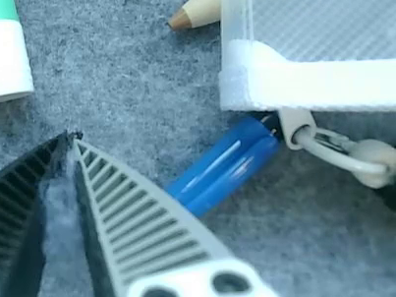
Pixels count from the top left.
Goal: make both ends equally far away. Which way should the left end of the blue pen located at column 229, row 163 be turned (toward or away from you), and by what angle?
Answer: Turn it away from me by 5 deg.
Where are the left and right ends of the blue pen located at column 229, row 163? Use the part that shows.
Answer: column 180, row 206 and column 280, row 118
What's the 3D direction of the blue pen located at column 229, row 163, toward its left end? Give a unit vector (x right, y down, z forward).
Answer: [-0.74, 0.67, -0.06]
